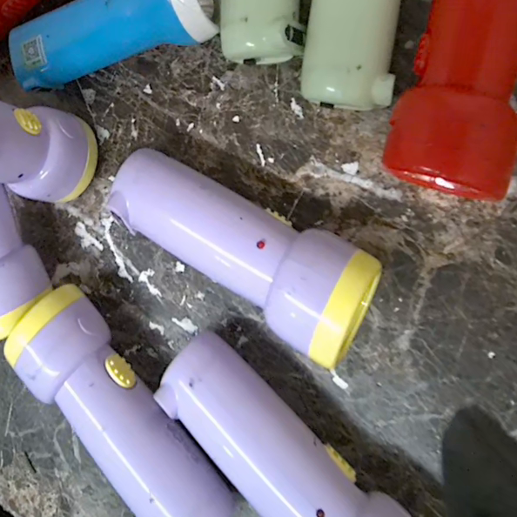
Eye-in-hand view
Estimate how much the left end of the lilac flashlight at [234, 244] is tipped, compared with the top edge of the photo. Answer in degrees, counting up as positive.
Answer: 34
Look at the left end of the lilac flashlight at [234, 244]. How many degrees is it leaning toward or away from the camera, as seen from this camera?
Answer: 21° away
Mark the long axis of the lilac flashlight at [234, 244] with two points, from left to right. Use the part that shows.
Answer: [120, 168] and [359, 327]
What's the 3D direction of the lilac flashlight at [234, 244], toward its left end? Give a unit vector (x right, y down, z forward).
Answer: x=-0.82, y=-0.49, z=0.29
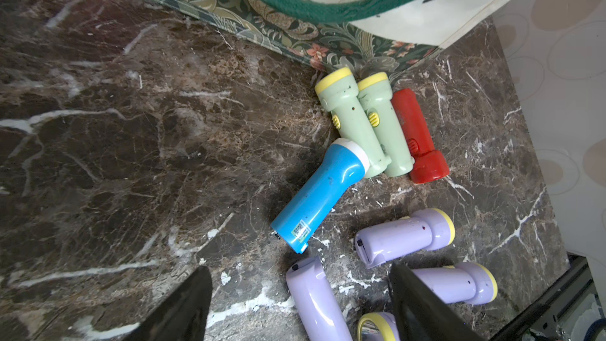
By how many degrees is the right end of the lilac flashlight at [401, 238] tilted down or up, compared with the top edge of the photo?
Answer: 17° up
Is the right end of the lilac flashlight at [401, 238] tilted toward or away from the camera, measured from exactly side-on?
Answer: away
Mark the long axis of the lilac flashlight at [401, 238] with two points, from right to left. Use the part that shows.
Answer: [453, 223] and [356, 251]
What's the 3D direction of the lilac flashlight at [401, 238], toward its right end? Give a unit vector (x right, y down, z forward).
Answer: x=0.93, y=-0.11, z=0.35
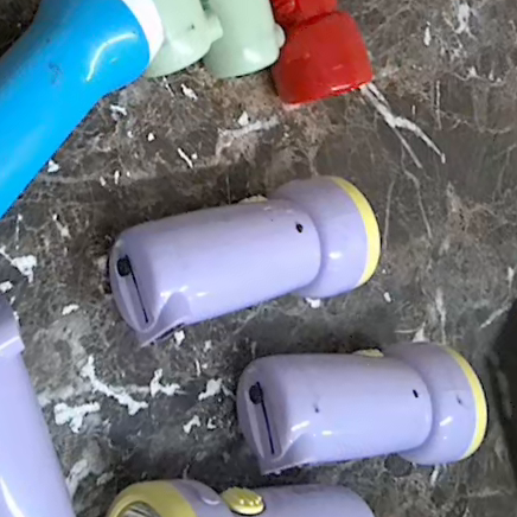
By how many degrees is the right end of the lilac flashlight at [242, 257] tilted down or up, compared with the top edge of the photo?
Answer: 16° up
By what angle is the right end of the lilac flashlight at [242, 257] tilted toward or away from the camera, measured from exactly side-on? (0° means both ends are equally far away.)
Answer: 42° away
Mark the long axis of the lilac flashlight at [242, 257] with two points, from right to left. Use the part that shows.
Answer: [376, 219] and [111, 294]
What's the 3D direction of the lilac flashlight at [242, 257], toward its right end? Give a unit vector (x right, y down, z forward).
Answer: x=0.72, y=-0.21, z=0.66
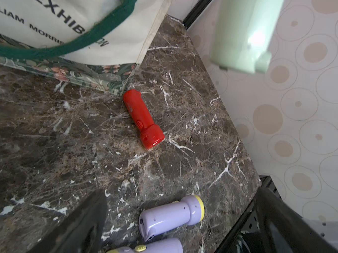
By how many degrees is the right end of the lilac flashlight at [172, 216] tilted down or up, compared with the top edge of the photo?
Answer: 19° up
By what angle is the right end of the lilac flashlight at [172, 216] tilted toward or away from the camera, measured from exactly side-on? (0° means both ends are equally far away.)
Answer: 34° away
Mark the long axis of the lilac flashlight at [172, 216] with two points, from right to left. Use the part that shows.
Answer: [203, 205] and [139, 228]
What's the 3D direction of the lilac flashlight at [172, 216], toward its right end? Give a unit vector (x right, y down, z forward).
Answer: x=0.83, y=0.04, z=0.56
